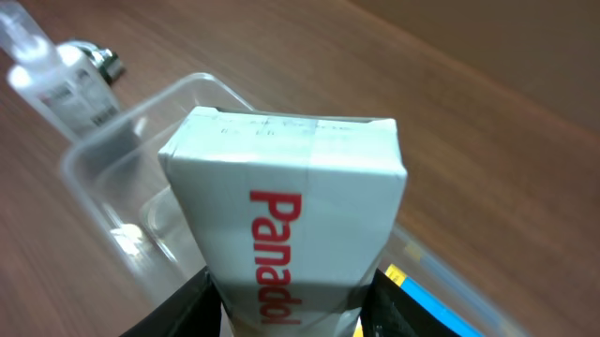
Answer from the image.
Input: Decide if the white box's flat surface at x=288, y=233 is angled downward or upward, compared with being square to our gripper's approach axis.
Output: Down.
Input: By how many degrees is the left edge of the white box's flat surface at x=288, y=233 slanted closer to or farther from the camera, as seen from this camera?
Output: Farther by 5°.
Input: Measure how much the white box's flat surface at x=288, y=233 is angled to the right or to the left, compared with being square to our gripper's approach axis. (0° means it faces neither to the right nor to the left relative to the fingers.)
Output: Left by 2°.
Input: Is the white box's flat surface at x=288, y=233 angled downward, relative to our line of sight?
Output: Yes.
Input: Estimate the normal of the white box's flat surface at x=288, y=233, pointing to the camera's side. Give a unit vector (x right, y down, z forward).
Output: [-0.03, 0.57, -0.82]
